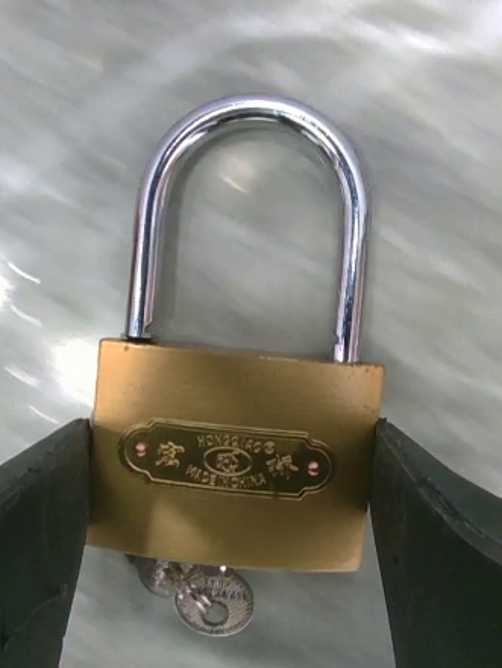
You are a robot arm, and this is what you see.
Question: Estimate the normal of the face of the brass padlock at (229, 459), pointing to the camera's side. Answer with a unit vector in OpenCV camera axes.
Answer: (-0.01, 0.00, -1.00)

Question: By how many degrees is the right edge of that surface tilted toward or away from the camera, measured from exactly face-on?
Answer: Toward by 3°

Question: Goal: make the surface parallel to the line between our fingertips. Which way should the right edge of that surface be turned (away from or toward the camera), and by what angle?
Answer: 0°

